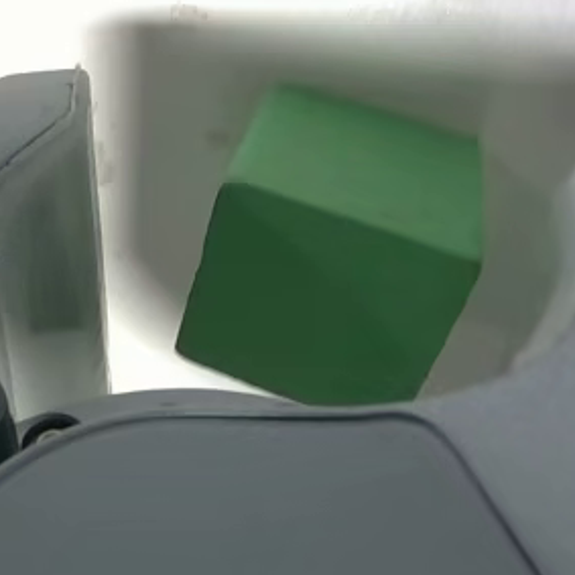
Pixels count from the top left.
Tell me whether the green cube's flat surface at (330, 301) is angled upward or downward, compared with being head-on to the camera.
Downward.
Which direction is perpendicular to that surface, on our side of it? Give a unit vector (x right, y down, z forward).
x=-0.17, y=0.55, z=-0.82
